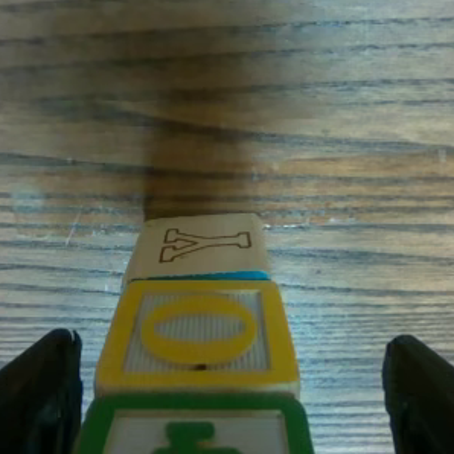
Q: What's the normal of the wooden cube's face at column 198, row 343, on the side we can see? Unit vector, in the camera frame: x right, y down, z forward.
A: [-0.01, -0.90, -0.45]
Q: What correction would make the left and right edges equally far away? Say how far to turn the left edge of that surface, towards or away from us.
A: turn it 3 deg towards us
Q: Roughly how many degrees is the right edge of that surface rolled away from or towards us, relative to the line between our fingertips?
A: 0 deg
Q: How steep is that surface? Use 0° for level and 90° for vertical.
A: 87 deg
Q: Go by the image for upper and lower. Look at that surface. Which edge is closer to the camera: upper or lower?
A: lower
